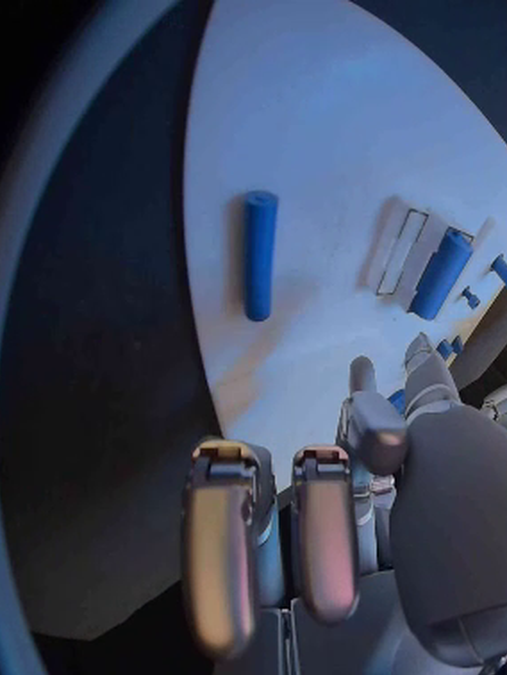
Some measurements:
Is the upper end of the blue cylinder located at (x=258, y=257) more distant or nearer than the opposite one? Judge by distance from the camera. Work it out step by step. Ends: upper (x=263, y=191); lower (x=258, y=321)
Axis, lower to upper (right, down, forward): (-0.06, -0.76, -0.65)
Result: nearer
